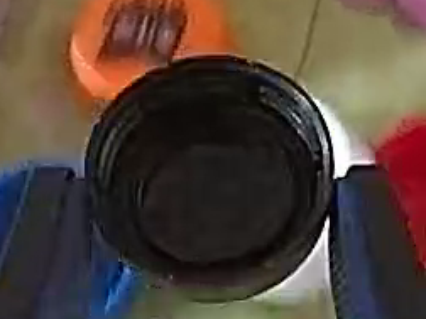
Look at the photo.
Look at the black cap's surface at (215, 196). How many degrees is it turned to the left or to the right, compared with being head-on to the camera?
5 deg to the left
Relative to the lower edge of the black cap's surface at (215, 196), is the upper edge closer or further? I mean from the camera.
Further
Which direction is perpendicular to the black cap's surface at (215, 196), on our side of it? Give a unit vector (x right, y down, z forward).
[-0.09, -0.34, -0.94]
